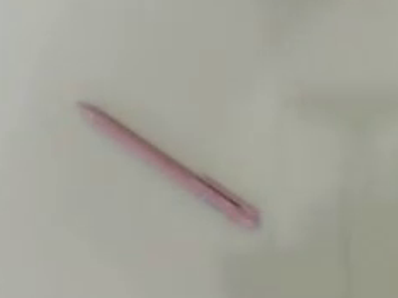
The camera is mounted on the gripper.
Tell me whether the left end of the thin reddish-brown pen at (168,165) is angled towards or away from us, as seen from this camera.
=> Away
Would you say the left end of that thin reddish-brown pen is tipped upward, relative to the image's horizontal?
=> Yes
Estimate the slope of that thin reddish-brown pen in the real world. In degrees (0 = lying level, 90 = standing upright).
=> 1°
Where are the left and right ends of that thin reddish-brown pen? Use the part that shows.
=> (77,106) and (260,223)
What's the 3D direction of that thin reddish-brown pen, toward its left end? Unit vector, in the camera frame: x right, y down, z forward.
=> [-0.82, -0.51, 0.27]
